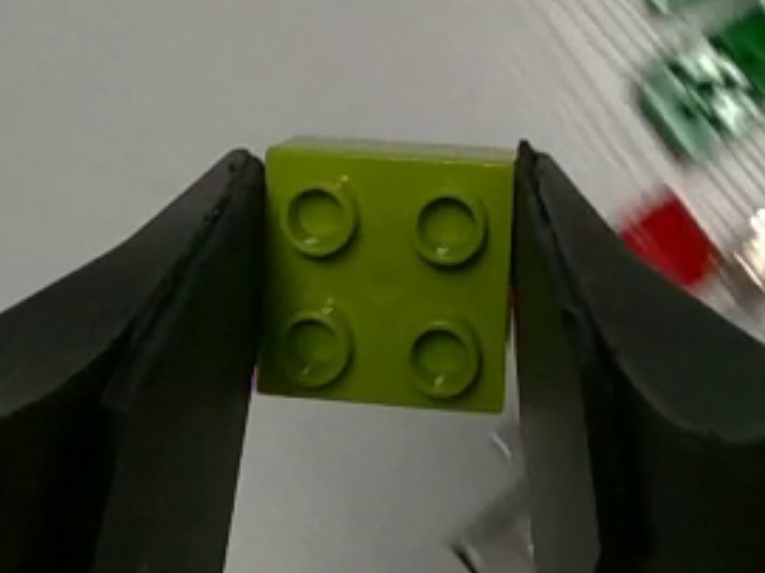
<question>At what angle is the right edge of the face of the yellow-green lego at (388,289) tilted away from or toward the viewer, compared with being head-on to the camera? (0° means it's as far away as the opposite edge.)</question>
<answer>4° toward</answer>
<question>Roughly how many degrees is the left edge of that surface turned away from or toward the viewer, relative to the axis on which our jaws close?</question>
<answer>2° away</answer>
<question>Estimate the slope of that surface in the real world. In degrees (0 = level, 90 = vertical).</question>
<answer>16°</answer>
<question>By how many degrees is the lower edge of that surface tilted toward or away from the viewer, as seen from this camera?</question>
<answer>14° away</answer>
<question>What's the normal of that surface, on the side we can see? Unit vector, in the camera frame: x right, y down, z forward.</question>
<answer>(-0.08, 0.24, -0.97)</answer>
